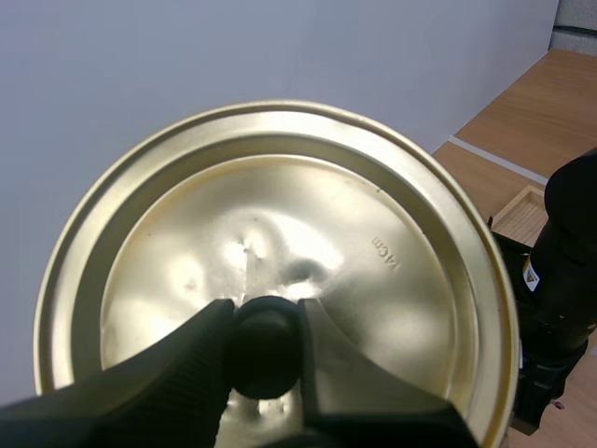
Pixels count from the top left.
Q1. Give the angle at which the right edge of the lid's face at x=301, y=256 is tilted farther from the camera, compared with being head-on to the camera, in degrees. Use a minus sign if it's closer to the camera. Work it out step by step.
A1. Normal (right, down, forward): (-0.09, -0.05, -1.00)
Result: -4

